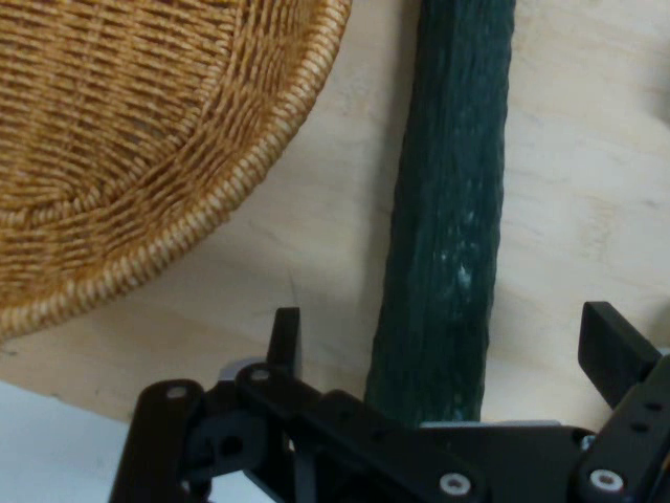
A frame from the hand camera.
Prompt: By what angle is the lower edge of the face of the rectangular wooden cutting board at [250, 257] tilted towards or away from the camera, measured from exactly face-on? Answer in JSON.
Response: {"direction": "towards", "degrees": 6}

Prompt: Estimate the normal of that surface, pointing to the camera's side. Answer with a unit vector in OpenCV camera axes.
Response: (0.02, -0.11, -0.99)

